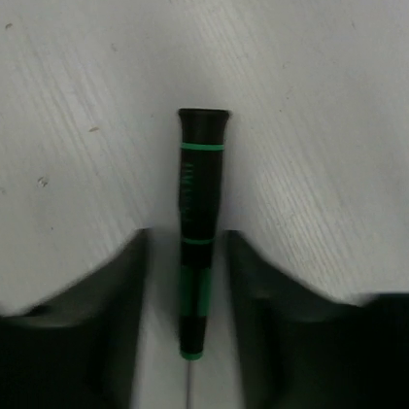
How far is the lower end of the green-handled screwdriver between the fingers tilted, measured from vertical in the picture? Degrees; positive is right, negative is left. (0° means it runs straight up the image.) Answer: -3
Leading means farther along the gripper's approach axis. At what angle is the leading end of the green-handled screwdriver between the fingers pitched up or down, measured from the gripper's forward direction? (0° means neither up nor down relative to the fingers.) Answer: up by 52 deg
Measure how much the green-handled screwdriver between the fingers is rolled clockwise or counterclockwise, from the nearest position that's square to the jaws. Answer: clockwise by 4 deg
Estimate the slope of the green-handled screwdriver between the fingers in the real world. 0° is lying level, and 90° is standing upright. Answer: 3 deg
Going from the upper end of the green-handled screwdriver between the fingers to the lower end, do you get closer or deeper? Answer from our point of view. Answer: deeper
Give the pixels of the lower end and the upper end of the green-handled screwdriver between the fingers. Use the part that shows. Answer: <191, 360> and <204, 109>
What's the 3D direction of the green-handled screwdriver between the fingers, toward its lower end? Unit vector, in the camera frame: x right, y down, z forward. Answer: [-0.05, 0.97, 0.25]
